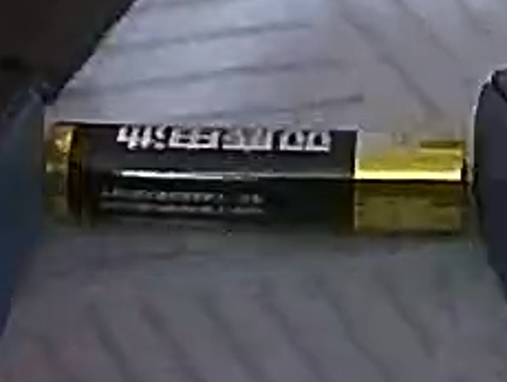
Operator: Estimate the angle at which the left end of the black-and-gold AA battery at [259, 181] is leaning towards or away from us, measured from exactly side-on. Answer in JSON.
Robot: {"direction": "away", "degrees": 7}
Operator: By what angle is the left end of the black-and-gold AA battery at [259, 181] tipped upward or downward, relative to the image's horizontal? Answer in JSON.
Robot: {"direction": "up", "degrees": 3}
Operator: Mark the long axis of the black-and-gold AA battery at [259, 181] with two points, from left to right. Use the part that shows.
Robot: [48, 168] and [470, 190]
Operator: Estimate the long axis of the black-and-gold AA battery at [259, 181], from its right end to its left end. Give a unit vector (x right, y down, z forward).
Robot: (-0.99, -0.05, 0.12)
